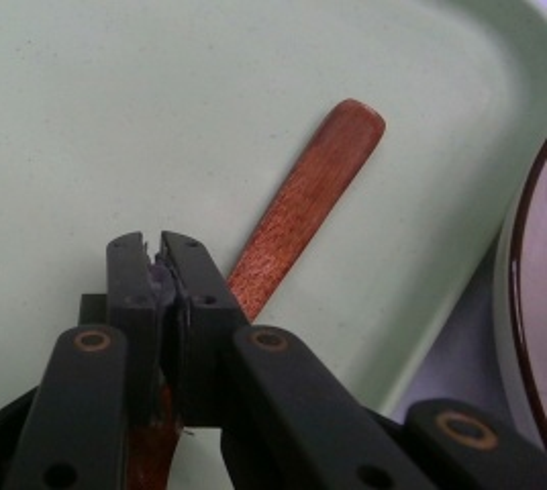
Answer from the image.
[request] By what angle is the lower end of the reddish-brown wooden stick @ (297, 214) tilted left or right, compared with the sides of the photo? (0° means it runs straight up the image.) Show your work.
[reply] Ends: lower (234, 309); upper (368, 106)
Result: left by 33°
